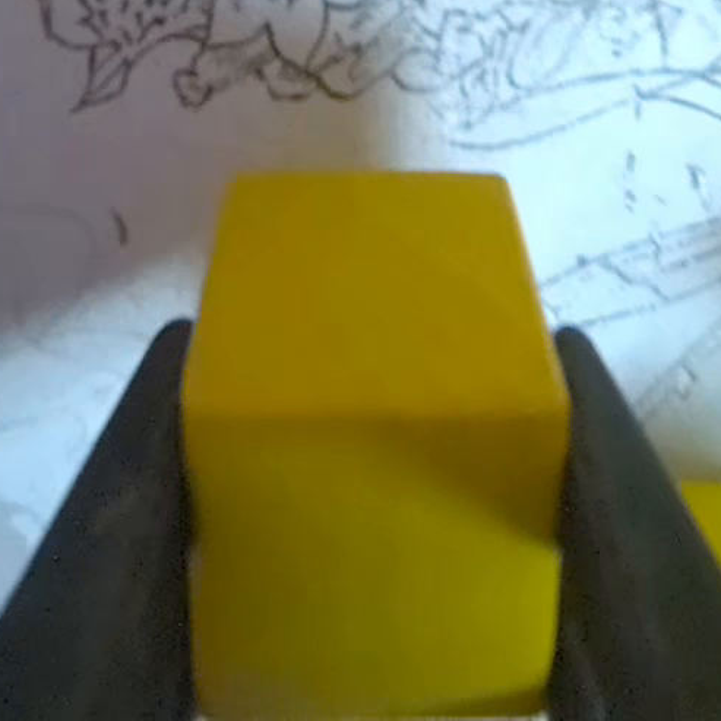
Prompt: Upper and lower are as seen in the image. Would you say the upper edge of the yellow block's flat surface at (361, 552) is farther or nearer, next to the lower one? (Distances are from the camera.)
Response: nearer

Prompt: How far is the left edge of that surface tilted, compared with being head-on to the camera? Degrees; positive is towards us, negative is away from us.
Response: 8

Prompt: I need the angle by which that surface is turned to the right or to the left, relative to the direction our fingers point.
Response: right by 6°

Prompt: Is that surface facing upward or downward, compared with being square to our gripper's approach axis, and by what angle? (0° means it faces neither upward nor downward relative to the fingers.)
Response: up by 16°

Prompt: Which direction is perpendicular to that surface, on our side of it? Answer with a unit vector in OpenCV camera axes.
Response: x=0.09, y=0.61, z=-0.78

